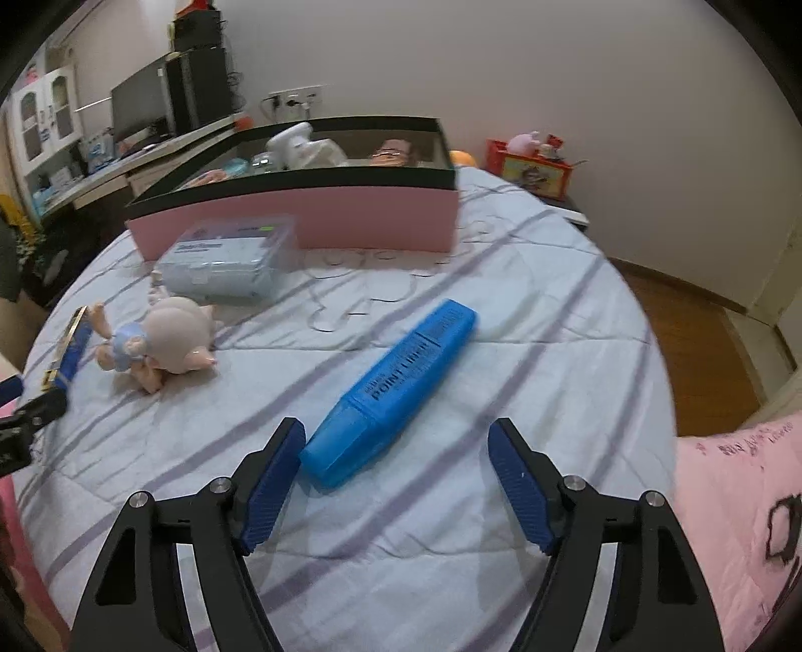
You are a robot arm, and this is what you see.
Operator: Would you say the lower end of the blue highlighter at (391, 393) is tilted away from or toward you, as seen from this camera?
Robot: toward
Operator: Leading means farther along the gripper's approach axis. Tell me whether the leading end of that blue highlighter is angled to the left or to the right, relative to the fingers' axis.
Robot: right
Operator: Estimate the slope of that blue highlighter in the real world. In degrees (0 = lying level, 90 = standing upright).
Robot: 2°
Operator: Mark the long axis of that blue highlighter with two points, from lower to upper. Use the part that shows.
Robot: (312, 477) and (468, 306)
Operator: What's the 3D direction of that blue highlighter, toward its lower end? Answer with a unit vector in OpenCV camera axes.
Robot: x=-0.59, y=0.55, z=-0.59
